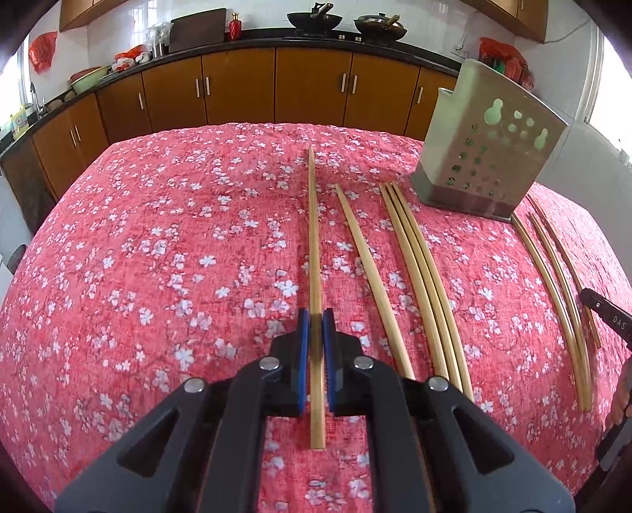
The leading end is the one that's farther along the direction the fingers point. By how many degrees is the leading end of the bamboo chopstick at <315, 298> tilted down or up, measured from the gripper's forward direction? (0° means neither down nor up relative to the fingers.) 35 deg up.
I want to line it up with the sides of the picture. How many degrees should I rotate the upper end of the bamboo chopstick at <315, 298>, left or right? Turn it 1 deg right.
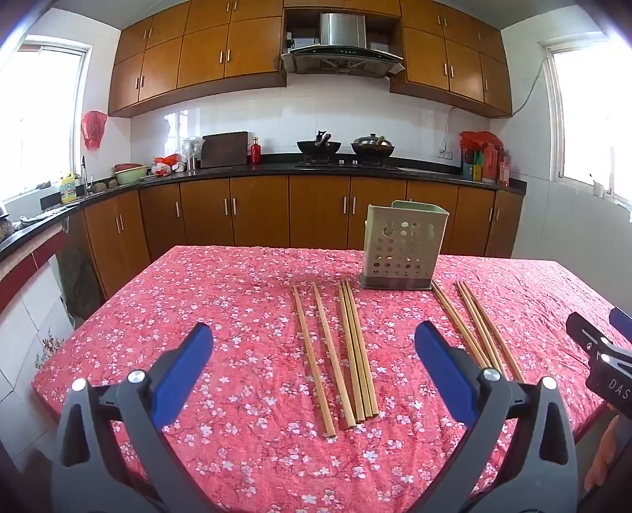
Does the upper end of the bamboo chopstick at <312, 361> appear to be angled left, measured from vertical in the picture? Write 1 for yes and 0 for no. 1
